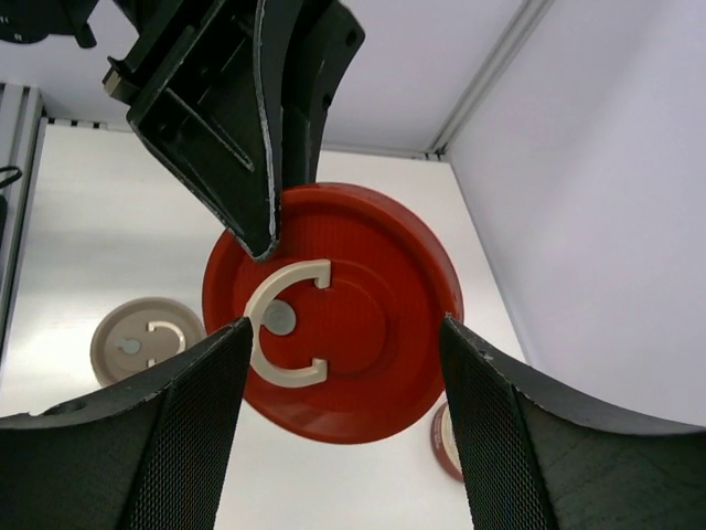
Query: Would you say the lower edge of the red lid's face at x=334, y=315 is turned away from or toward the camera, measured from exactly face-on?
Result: Away from the camera
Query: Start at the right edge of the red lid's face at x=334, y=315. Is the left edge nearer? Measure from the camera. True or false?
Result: False
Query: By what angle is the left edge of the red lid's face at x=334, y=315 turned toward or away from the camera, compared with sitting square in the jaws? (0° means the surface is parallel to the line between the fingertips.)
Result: 14° away from the camera
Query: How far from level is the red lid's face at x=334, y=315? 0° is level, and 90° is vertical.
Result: 54°
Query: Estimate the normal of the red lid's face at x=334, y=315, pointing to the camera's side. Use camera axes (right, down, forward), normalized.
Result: (-0.23, 0.20, -0.95)
